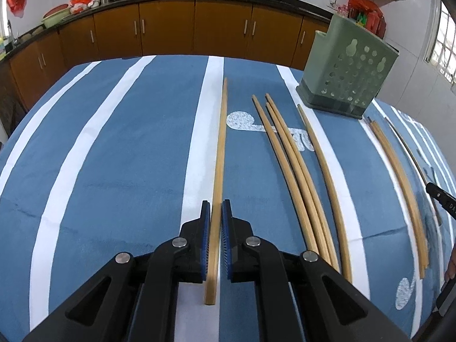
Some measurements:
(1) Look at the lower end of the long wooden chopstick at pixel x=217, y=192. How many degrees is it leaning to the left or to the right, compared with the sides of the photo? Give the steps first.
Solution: Ends: lower x=209, y=305; upper x=225, y=78
Result: to the left by 4°
